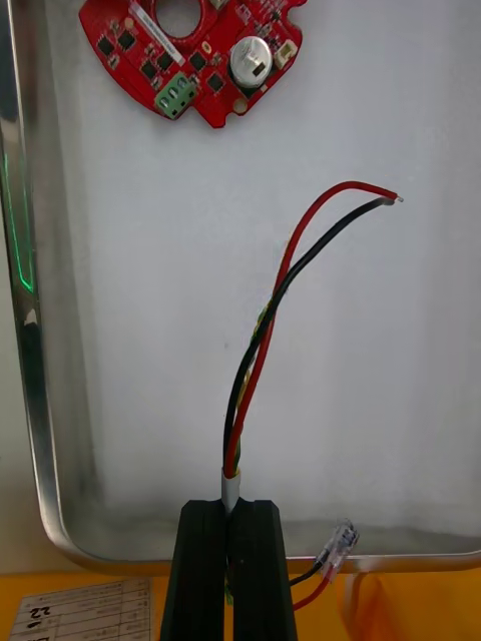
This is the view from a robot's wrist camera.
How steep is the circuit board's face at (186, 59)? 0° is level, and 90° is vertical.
9 degrees.

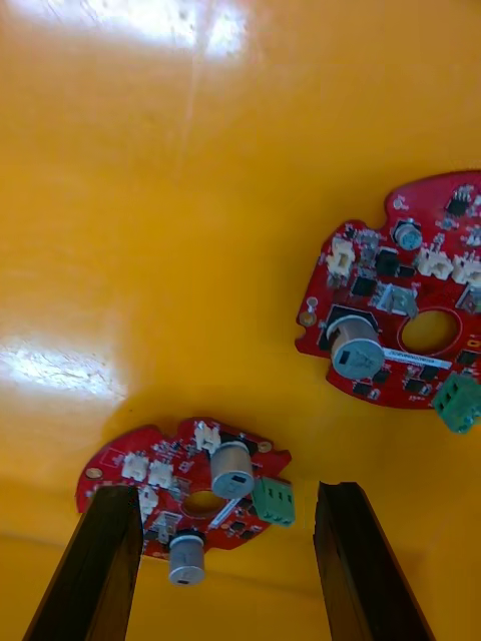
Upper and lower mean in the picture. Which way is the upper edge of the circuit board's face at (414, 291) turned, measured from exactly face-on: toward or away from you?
Toward.

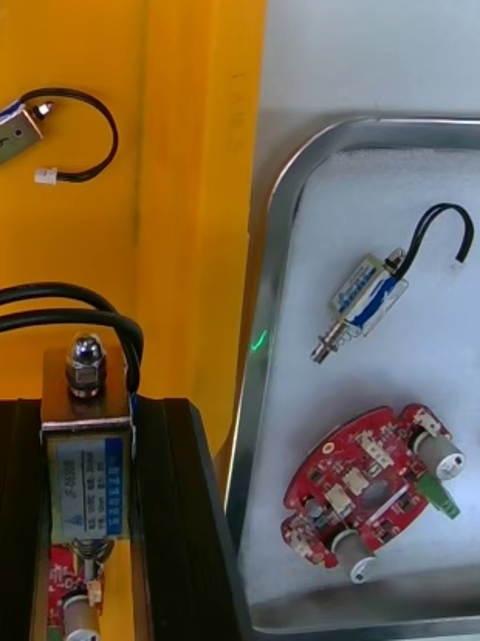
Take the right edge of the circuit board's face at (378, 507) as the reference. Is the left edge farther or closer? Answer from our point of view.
Closer.

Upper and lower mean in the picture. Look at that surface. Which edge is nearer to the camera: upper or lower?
Upper.

